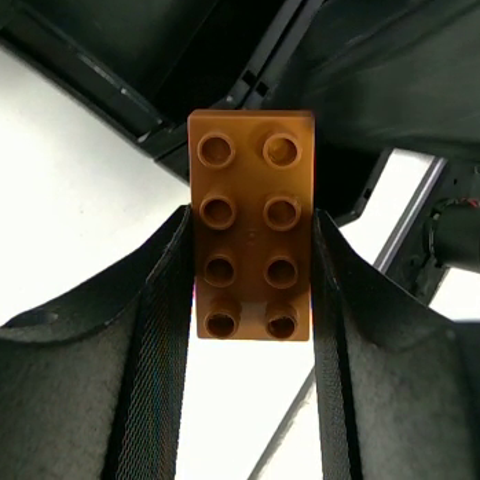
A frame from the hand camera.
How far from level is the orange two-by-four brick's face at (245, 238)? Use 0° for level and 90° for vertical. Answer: 42°
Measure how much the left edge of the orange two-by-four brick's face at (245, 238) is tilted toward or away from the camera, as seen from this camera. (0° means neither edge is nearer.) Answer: 5° away
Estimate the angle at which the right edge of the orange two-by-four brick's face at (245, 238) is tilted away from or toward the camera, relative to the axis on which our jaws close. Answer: 1° toward
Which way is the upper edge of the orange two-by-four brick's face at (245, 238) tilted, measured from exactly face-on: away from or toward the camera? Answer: toward
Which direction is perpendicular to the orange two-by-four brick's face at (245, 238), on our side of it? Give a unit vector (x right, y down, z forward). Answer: [-0.09, 0.36, -0.93]
